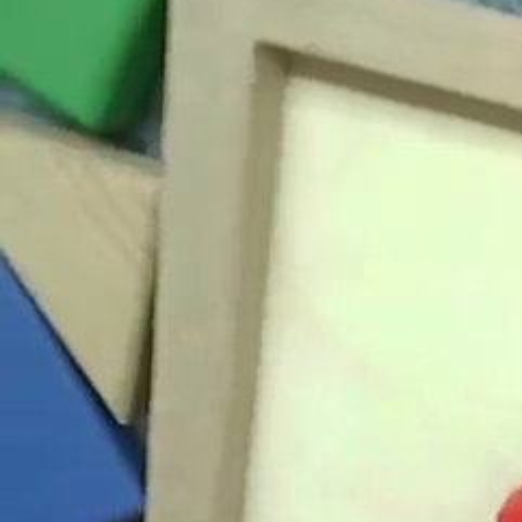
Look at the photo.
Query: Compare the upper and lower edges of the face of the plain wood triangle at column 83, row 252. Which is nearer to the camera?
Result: the upper edge
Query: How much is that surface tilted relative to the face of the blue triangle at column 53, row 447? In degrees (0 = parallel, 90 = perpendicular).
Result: 14°
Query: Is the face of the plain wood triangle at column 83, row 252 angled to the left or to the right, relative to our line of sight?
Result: to the left
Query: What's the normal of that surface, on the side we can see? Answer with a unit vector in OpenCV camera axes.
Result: [-0.43, 0.21, -0.88]
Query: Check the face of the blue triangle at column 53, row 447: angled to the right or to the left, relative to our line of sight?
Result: to the left
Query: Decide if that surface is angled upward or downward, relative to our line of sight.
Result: downward
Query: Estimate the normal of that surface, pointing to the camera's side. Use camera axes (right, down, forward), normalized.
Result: [-0.25, 0.07, -0.97]
